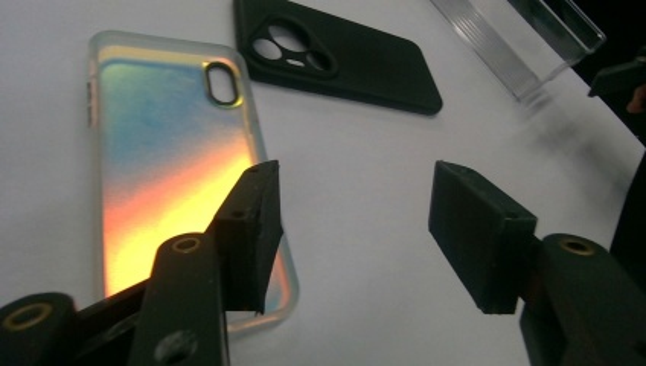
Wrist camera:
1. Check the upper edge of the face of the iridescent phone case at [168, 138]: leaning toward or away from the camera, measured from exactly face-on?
Away
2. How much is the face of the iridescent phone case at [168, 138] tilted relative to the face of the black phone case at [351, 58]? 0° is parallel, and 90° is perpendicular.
0°
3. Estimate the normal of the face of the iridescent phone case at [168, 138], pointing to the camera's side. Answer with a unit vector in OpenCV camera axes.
(0.44, -0.45, -0.78)
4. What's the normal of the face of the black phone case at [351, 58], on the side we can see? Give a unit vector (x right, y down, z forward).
(0.44, -0.45, -0.78)
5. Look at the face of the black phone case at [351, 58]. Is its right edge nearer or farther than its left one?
Farther
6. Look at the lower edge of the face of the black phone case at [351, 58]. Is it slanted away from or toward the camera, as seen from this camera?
Toward
